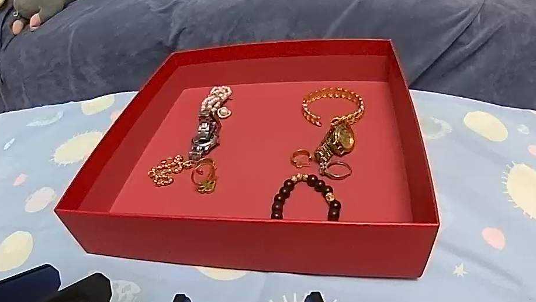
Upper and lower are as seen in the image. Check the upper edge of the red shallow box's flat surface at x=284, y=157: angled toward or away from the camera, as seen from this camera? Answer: Away
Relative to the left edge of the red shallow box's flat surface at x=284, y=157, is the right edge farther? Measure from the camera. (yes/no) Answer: No
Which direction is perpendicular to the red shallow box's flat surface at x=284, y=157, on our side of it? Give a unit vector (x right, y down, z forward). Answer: (-0.14, -0.76, -0.63)
